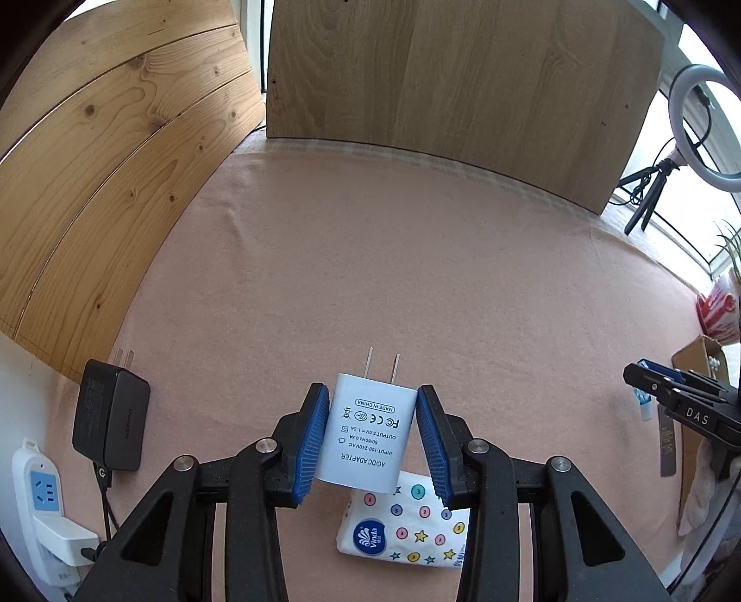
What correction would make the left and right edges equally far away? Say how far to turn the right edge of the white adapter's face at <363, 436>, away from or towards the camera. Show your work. Normal (right, down, forward): x=0.09, y=-0.46, z=-0.89
Result: turn it towards the camera by 4 degrees
